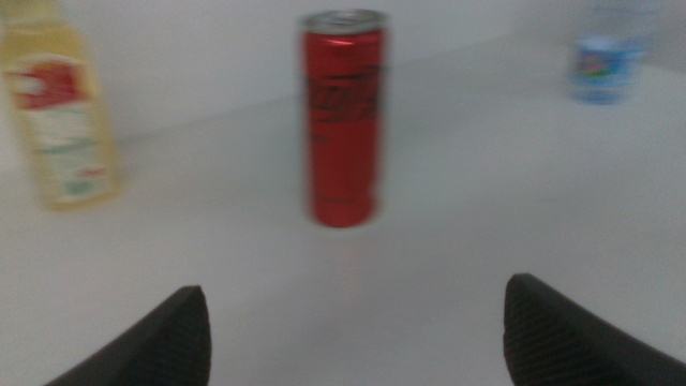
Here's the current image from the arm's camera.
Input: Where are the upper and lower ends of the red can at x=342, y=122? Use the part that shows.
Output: x=344, y=10 and x=341, y=227
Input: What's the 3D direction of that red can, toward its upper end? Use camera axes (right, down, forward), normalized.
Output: (0.01, -0.79, -0.62)
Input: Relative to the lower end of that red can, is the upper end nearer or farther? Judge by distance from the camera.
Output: Nearer.
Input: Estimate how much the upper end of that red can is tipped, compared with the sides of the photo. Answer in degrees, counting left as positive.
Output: -1
